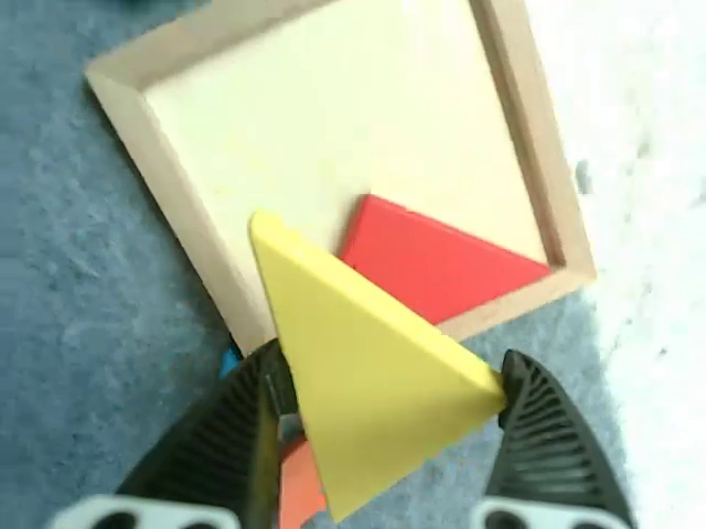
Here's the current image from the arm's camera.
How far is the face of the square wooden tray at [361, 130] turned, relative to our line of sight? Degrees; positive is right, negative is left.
6

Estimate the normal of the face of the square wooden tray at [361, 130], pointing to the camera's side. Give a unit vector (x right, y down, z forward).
x=0.08, y=0.27, z=-0.96

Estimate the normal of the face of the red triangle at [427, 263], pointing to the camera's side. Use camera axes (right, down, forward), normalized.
x=0.08, y=0.28, z=-0.96

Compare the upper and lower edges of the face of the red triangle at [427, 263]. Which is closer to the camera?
Upper

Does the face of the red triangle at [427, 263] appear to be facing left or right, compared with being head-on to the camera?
Right

